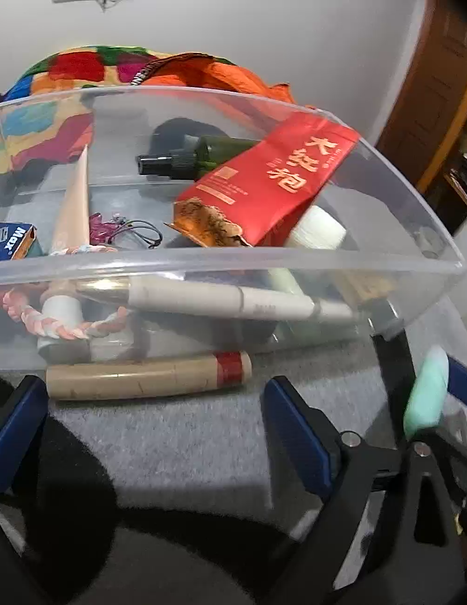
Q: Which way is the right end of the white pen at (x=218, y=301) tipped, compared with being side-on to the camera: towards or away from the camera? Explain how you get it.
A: Ends: right (x=359, y=315); left (x=76, y=287)
Axis, left to right (right, down, forward): x=0.84, y=0.08, z=0.54
Result: Away
